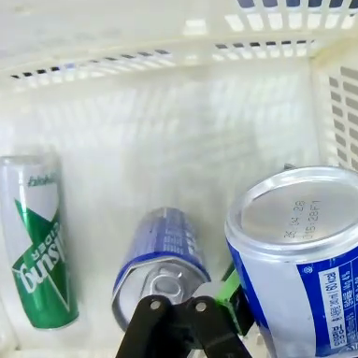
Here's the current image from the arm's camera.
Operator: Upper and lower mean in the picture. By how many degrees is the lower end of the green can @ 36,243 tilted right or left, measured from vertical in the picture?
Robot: right by 7 degrees
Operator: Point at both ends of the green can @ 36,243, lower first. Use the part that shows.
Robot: 53,329 and 31,155
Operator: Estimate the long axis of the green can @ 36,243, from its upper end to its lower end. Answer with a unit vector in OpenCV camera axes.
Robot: (0.01, 1.00, 0.06)
